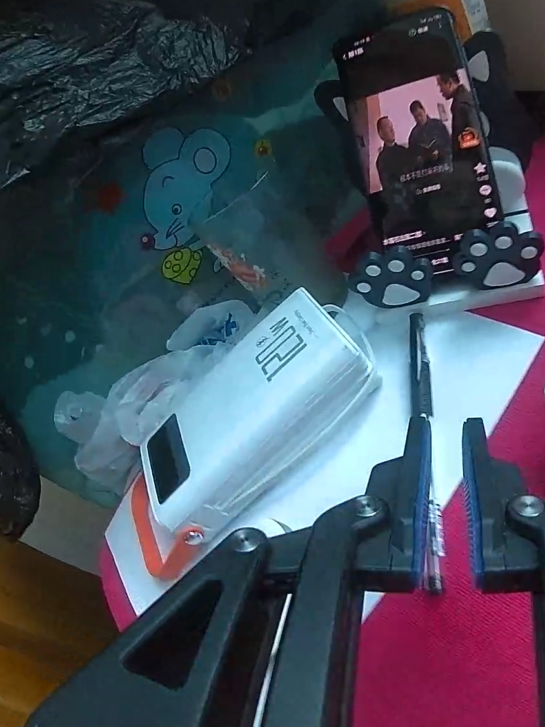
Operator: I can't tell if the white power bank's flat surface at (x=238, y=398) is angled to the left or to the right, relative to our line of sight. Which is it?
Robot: left
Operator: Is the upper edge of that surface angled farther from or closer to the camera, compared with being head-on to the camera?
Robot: farther
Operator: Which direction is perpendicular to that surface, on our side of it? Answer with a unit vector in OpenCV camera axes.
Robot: x=-0.58, y=-0.50, z=-0.64
